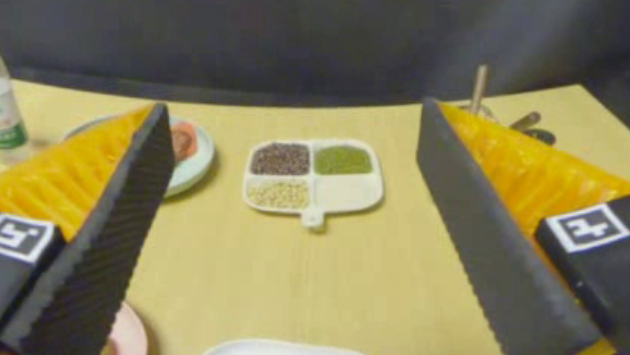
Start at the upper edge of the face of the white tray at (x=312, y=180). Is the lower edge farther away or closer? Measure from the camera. Closer.
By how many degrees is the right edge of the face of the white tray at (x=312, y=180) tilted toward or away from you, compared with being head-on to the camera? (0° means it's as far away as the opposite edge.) 2 degrees toward.
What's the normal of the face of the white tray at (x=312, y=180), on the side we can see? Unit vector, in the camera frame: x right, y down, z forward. [-0.03, -0.71, -0.71]
